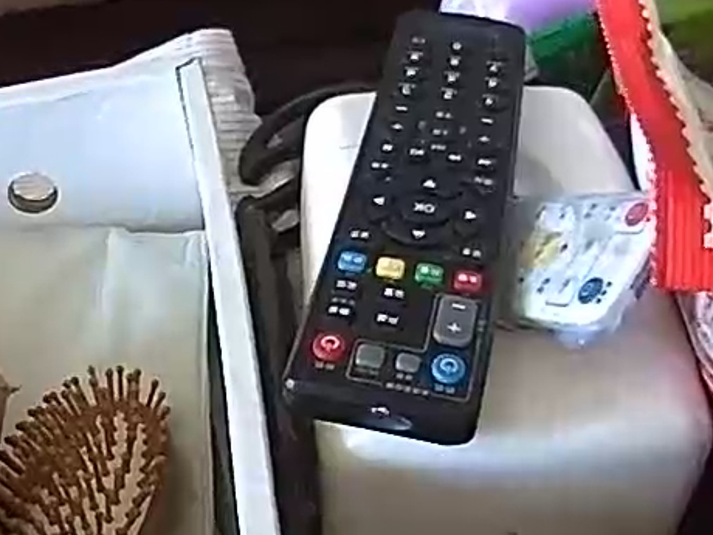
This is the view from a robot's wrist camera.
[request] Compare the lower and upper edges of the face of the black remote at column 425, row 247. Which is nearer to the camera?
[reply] The lower edge
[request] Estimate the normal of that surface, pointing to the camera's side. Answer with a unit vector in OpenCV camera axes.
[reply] x=-0.04, y=-0.73, z=-0.69
